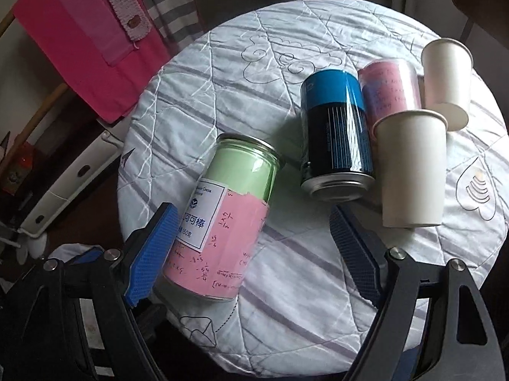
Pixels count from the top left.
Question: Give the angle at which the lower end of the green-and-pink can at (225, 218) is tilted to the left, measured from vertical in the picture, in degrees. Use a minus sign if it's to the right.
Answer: 18

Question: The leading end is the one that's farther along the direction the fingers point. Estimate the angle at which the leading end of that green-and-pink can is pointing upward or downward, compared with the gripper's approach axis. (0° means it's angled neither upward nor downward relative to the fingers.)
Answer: up by 52°

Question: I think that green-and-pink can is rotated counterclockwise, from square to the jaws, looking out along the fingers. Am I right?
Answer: no

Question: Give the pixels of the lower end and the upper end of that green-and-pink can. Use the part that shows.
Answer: (198, 298) and (252, 136)

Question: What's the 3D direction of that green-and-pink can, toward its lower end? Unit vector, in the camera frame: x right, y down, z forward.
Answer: [-0.28, 0.94, -0.21]

